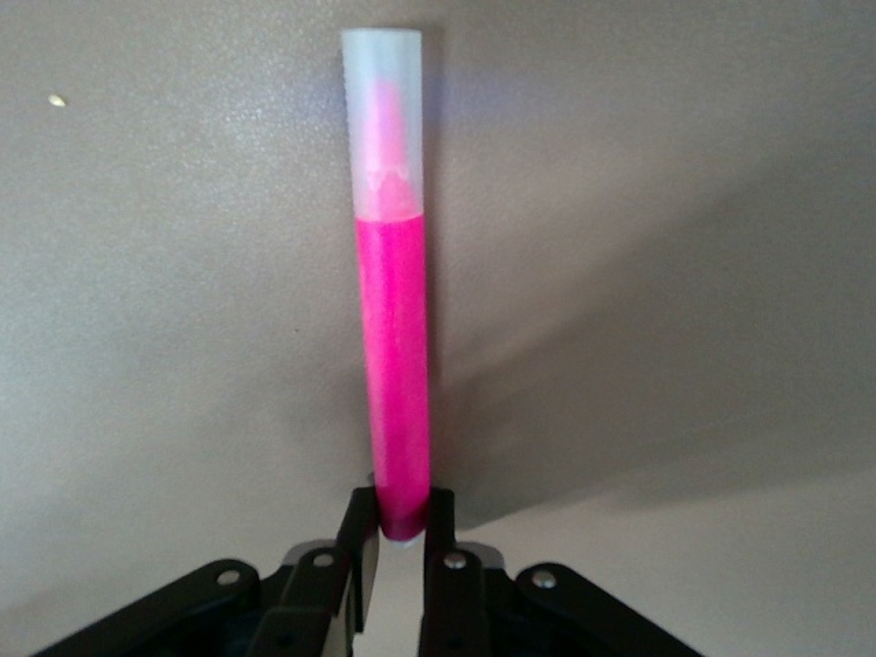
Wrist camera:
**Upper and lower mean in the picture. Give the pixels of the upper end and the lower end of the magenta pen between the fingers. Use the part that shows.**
[379, 29] and [407, 540]

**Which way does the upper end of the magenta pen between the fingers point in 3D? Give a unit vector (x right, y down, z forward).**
x=-0.02, y=-0.91, z=-0.40

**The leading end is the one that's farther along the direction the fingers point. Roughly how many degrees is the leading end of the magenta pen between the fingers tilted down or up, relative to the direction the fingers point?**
Down by 73°

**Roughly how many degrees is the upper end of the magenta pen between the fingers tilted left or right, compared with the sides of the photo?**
Left by 3°

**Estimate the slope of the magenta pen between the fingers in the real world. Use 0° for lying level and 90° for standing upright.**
3°

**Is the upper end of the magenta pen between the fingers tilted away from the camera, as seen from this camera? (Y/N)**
N

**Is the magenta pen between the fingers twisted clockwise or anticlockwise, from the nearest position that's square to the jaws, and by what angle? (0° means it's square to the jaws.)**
0°

